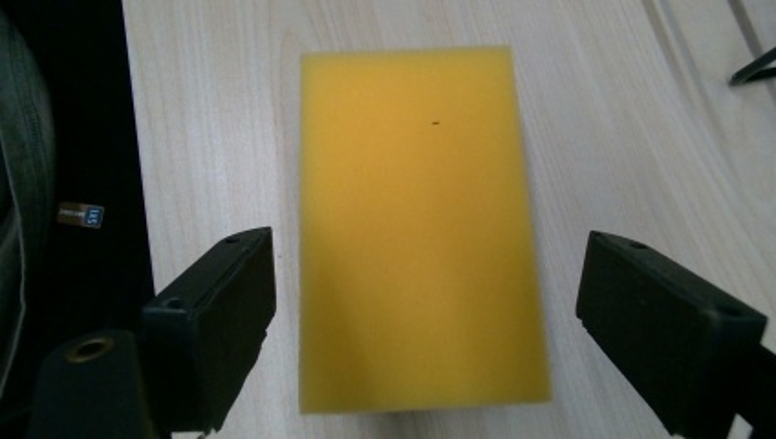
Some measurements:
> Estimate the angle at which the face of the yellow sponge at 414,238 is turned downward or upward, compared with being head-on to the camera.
Upward by 9°.
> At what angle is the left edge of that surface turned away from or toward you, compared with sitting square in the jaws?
Away from me by 1°.
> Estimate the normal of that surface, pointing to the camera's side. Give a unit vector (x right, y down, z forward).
x=-0.02, y=-0.20, z=-0.98
